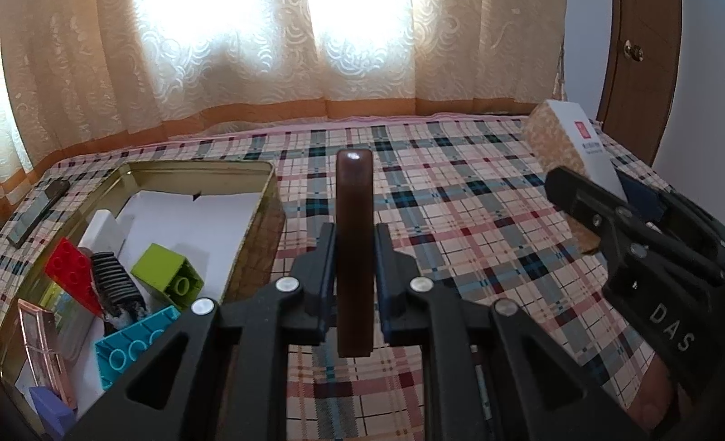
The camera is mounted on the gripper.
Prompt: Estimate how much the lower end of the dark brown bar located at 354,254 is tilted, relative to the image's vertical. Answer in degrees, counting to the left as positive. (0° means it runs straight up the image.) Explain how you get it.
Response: Ends: lower 354,357; upper 354,149
Result: 0

